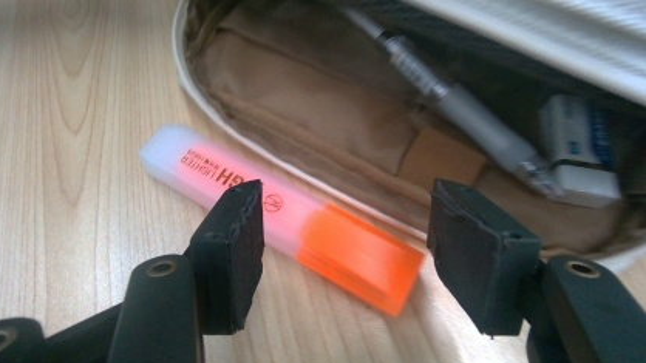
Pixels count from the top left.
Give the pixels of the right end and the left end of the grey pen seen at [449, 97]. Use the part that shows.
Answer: [559, 196] and [346, 6]
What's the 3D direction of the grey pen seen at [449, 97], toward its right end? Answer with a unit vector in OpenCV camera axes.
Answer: (0.56, 0.73, -0.39)
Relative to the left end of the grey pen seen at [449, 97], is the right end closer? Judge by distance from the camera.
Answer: yes
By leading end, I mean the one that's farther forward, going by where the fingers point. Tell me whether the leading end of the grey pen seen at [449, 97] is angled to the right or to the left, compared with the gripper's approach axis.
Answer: to the left
